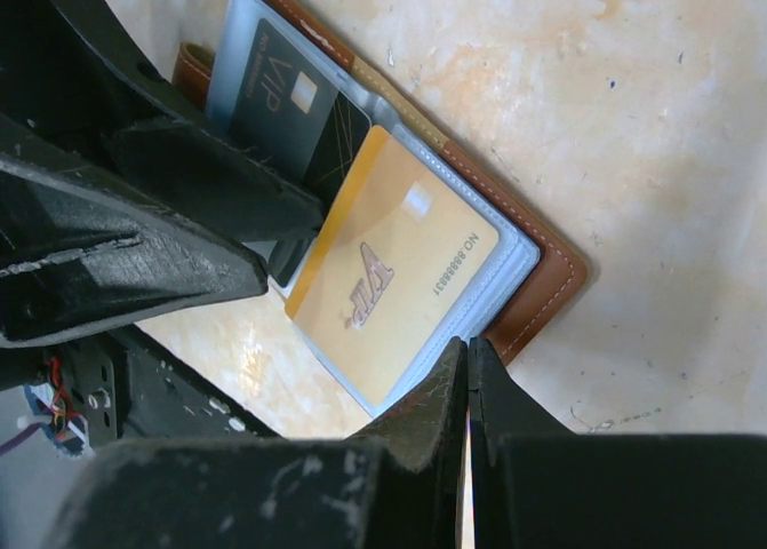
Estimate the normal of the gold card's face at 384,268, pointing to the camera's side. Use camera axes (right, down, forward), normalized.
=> x=-0.62, y=0.20, z=-0.76
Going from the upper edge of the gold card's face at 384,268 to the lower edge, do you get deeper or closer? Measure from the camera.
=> Deeper.
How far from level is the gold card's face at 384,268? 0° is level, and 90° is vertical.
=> 2 degrees.
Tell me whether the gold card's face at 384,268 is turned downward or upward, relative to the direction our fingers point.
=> Upward.
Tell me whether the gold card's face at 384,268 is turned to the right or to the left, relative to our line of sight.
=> To the left.
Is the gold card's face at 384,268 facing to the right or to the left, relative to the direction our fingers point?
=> To the left.
